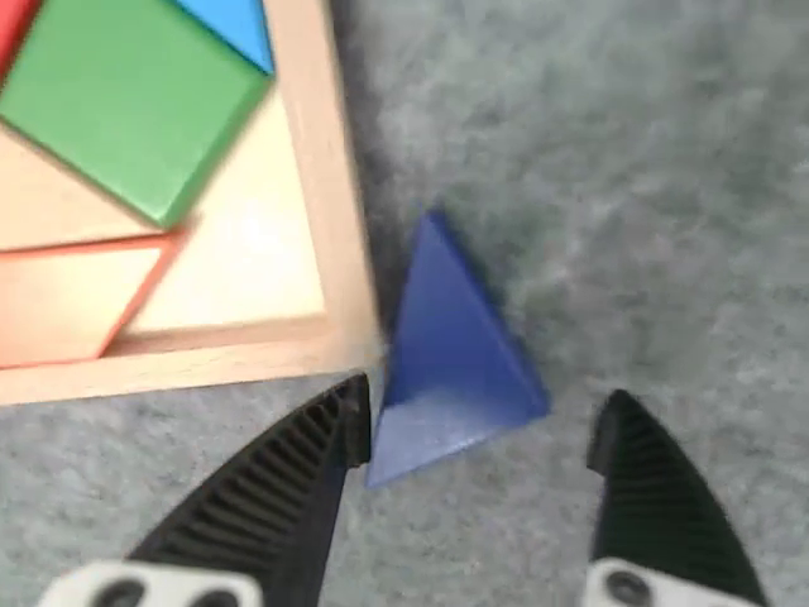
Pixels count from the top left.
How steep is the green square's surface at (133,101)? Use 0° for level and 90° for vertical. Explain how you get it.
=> Normal (right, down, forward): (-0.02, 0.39, -0.92)
Up: (-0.03, 0.44, -0.90)
Result: 3 deg
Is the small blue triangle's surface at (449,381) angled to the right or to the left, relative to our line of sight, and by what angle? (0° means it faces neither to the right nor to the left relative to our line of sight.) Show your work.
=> Normal (right, down, forward): (-0.09, 0.39, -0.92)
Result: To the left by 1 deg
